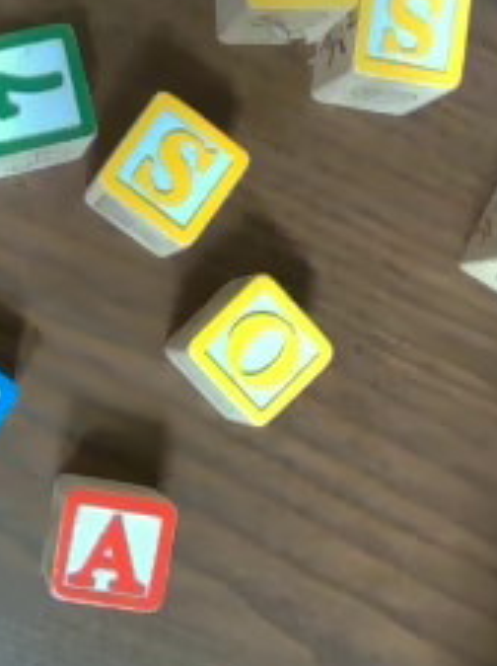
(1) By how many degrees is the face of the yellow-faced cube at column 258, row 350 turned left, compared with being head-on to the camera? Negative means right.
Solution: -16
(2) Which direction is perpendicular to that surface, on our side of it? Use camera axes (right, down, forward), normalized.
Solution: (0.26, 0.01, -0.97)
